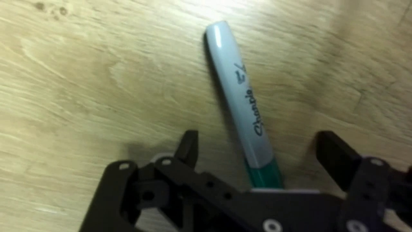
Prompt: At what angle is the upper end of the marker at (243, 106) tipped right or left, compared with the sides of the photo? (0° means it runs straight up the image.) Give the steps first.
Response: Ends: upper (214, 23); lower (271, 190)
Result: left by 19 deg

